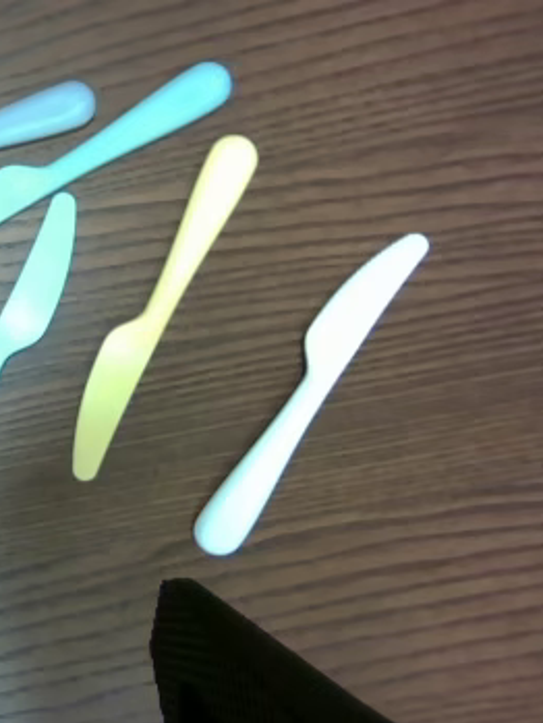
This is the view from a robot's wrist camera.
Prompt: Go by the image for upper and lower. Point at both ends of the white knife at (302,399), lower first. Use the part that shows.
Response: (210,554) and (402,229)

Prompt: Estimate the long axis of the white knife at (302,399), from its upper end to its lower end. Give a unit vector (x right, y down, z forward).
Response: x=-0.46, y=0.86, z=-0.21

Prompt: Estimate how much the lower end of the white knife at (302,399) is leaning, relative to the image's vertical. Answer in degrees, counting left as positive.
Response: 31

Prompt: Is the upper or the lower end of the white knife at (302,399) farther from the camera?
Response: the upper end

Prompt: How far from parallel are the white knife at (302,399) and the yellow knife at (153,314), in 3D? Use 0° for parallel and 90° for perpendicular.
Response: 2°

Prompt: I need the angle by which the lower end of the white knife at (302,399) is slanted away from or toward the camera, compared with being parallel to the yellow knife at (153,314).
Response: 2° toward the camera

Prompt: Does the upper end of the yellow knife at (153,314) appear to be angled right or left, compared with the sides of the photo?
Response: right

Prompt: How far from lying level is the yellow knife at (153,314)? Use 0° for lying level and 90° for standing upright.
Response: 0°

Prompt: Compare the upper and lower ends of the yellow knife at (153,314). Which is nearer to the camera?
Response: the lower end

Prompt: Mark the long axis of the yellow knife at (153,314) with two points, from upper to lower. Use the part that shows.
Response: (248,139) and (66,471)

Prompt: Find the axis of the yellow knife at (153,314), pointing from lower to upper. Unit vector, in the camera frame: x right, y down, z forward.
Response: x=0.44, y=-0.88, z=0.17

